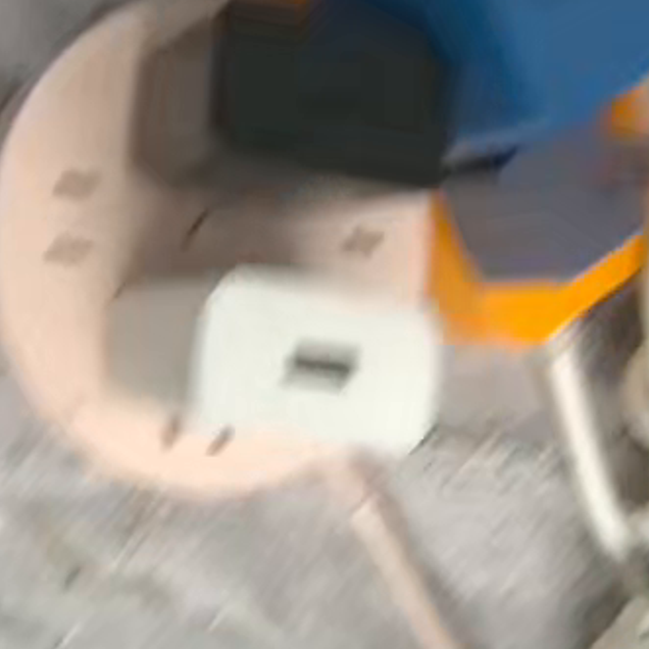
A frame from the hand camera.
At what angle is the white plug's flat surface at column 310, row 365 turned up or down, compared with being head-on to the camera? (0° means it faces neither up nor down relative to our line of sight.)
10 deg down
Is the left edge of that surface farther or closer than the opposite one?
closer
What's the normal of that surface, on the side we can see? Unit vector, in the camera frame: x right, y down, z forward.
x=0.40, y=0.14, z=-0.91
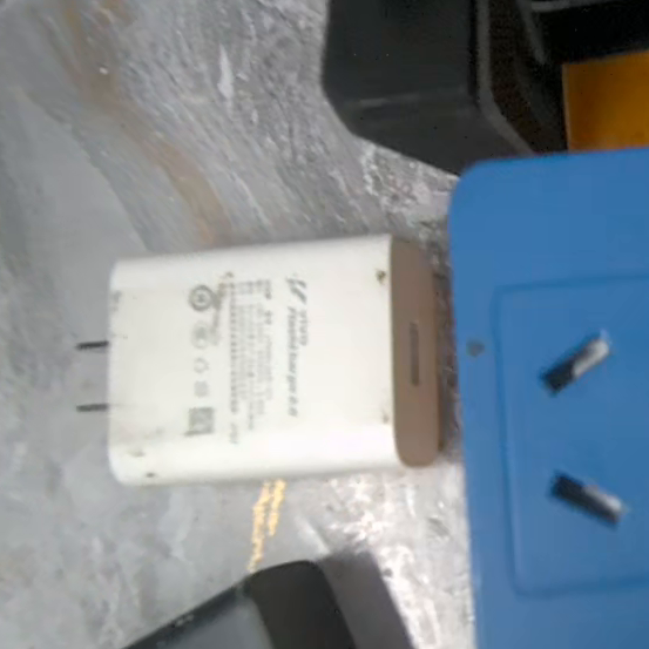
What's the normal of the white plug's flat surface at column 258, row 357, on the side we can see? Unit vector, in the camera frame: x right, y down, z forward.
x=-0.45, y=-0.09, z=-0.89
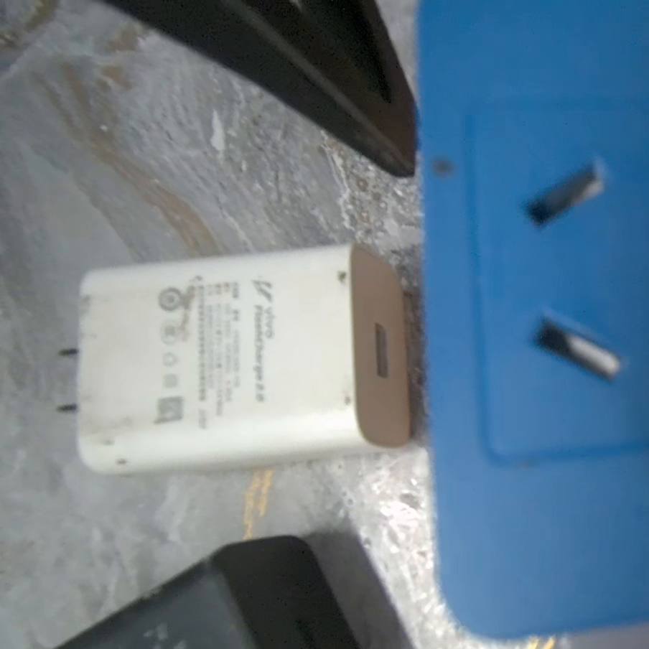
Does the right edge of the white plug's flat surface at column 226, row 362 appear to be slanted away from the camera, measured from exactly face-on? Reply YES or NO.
NO
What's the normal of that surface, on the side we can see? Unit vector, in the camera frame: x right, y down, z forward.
x=-0.52, y=-0.17, z=-0.84
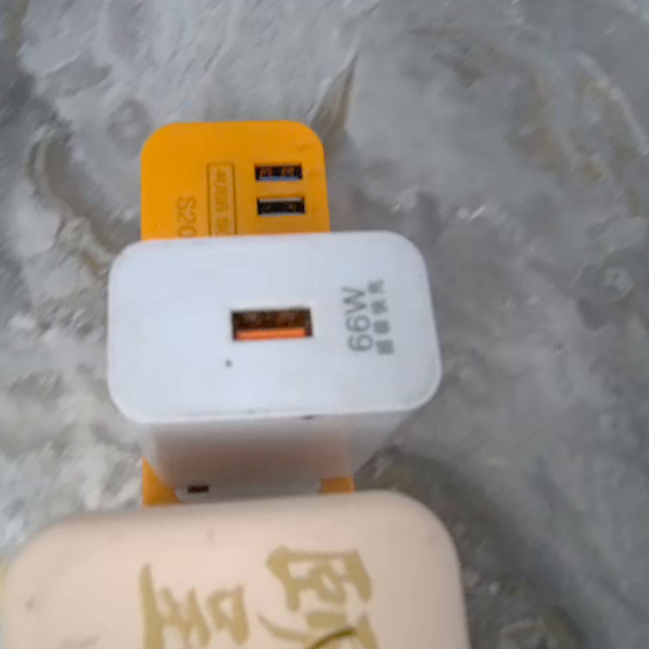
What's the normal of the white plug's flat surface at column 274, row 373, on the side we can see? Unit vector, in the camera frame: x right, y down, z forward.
x=0.15, y=-0.41, z=-0.90
